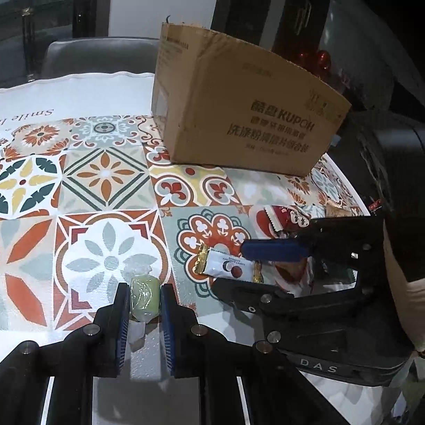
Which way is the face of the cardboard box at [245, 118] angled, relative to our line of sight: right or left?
right
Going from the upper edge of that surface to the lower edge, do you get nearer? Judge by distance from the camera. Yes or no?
no
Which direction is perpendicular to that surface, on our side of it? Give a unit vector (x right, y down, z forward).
[0.28, 0.80, -0.52]
